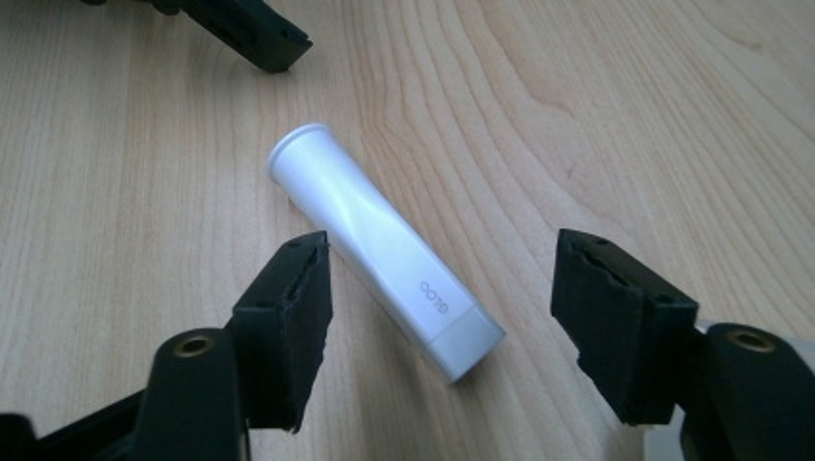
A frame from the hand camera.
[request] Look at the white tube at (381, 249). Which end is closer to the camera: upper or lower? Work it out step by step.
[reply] Ends: upper (283, 137); lower (478, 361)
Axis, lower to upper (right, down, forward): (-0.64, -0.70, 0.30)
Result: Lower.
